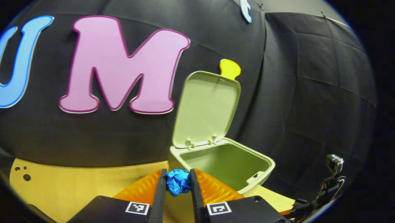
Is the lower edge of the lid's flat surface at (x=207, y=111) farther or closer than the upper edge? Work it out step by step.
Normal (right, down, forward): (0.61, 0.27, -0.74)
Result: farther

